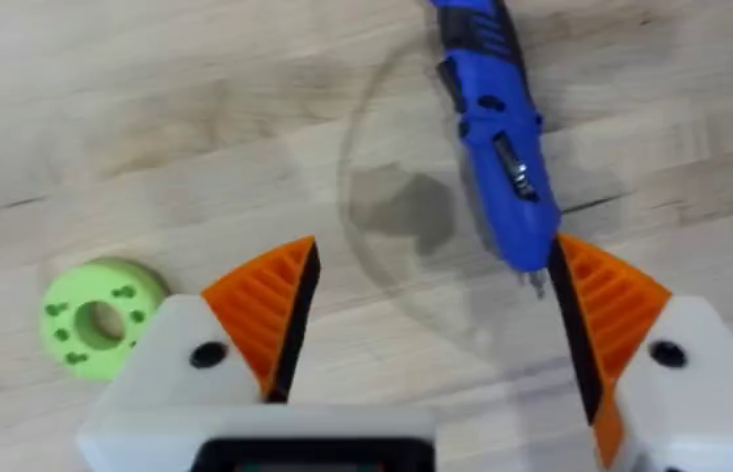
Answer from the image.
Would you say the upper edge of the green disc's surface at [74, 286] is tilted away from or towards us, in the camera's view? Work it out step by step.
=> Normal (right, down, forward): x=-0.12, y=0.20, z=-0.97
Result: Towards
